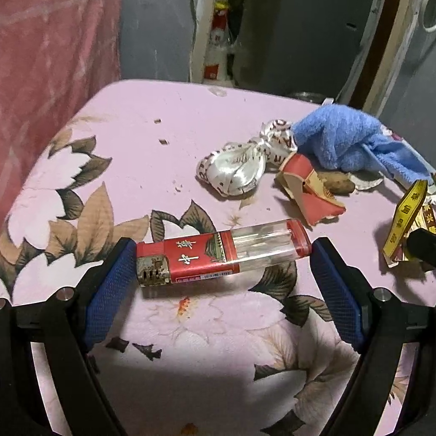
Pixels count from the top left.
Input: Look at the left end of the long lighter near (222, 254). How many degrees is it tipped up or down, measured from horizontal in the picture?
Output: Down by 12°
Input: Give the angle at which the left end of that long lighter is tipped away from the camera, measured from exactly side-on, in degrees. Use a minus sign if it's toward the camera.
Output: -6
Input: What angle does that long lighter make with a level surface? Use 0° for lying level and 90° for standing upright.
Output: 11°
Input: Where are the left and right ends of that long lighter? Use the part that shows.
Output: (136, 269) and (308, 233)
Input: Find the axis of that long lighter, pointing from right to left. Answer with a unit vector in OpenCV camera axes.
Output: x=-0.98, y=0.19, z=-0.11
